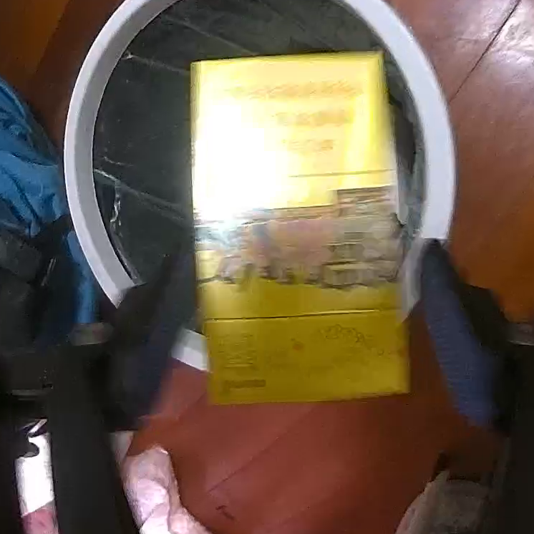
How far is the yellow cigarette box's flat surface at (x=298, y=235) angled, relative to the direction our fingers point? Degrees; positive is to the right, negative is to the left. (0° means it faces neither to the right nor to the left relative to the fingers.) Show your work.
Normal (right, down, forward): (-0.13, 0.11, -0.99)
Fingers: (0.08, -0.53, 0.84)
Result: -3
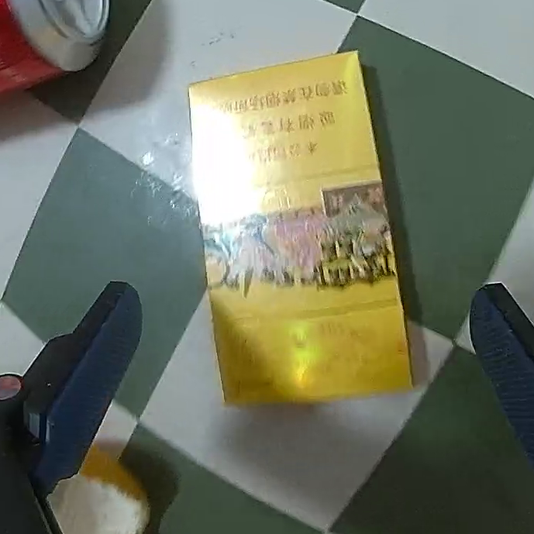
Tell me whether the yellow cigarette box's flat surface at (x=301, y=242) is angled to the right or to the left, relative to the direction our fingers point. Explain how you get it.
Normal (right, down, forward): (-0.23, 0.04, -0.97)
Fingers: (0.07, -0.46, 0.88)
Result: Left.
